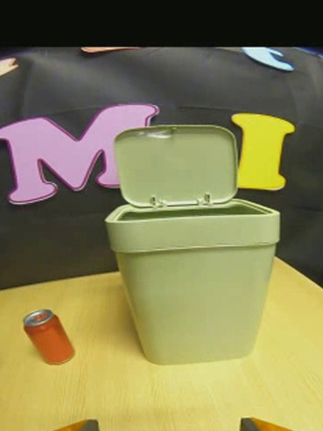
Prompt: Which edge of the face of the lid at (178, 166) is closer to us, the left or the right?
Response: the left edge

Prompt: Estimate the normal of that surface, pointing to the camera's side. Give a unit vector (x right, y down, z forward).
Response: (0.10, 0.30, -0.95)

